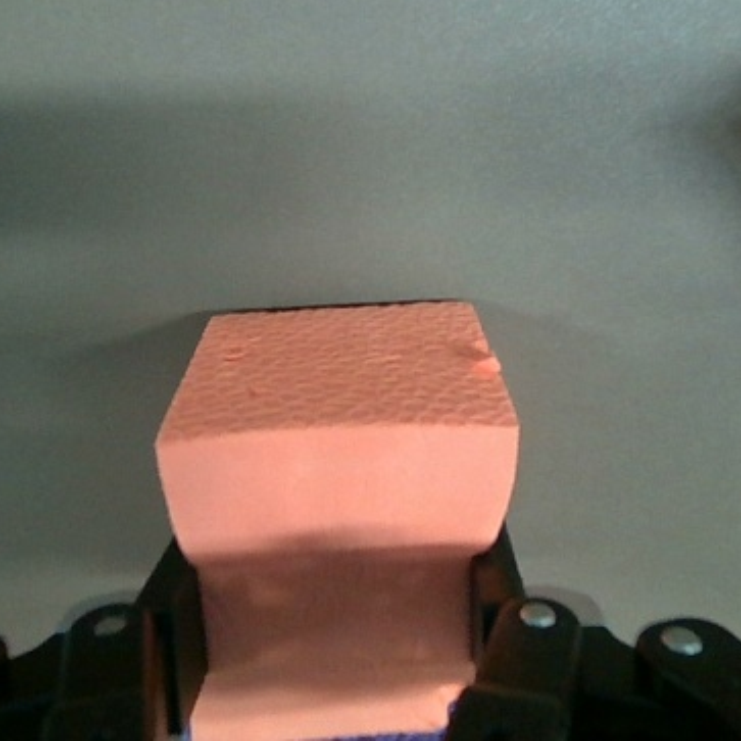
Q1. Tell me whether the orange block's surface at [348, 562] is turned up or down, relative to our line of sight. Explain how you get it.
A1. Normal (right, down, forward): x=0.06, y=0.45, z=-0.89
Result: down

